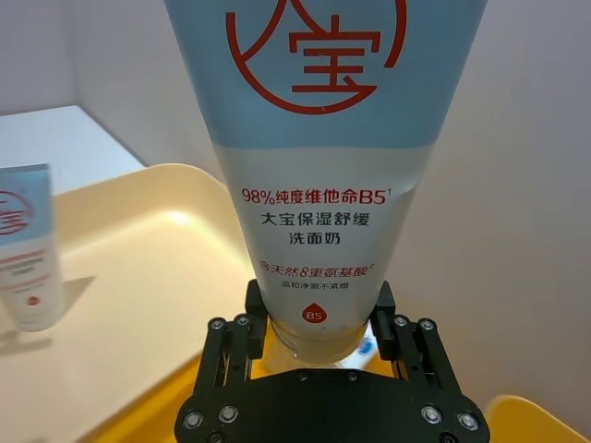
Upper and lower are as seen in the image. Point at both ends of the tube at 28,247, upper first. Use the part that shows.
21,164 and 36,330
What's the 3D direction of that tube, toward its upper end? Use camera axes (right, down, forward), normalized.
[0.27, -0.85, -0.46]
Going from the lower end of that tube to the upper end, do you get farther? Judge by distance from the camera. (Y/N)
N
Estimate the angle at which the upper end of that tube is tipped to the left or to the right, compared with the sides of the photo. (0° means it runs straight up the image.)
5° left
